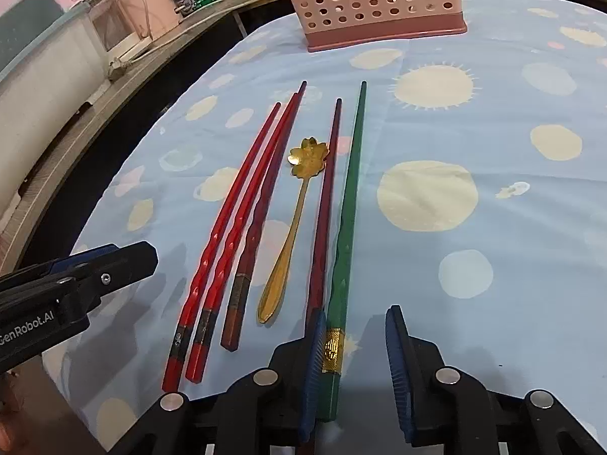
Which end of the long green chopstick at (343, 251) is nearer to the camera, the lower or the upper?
lower
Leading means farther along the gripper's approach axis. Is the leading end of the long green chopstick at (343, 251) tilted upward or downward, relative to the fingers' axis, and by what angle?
42° up
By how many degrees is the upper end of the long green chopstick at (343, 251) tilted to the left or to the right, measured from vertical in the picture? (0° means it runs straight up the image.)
6° right
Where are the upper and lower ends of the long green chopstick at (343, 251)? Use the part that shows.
(364, 81) and (326, 422)
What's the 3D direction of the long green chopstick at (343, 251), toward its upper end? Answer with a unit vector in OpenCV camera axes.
(0.17, -0.81, 0.56)
